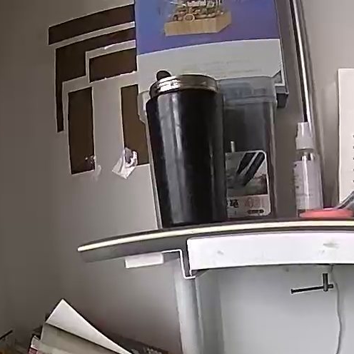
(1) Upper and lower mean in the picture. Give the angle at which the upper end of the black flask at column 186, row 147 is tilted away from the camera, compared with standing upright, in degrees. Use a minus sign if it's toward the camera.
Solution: -2
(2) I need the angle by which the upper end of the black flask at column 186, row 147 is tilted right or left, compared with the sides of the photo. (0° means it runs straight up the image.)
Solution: 2 degrees left
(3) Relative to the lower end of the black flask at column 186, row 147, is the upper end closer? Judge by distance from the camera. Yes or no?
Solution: No
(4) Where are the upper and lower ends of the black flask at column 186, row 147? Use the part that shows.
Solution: column 183, row 69 and column 189, row 226
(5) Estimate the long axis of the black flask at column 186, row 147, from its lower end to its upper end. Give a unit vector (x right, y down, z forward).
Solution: (-0.06, -0.99, 0.10)
